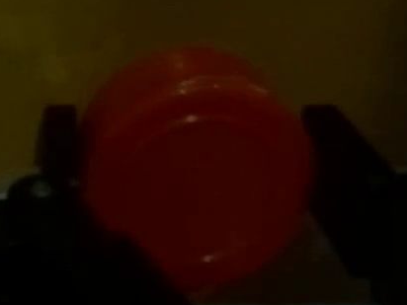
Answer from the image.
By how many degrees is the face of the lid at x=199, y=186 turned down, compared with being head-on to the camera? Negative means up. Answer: 29
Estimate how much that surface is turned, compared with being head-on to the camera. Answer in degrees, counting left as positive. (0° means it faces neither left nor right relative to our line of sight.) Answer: -13
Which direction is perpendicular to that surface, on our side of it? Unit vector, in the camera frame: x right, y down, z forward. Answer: x=0.21, y=0.43, z=-0.88
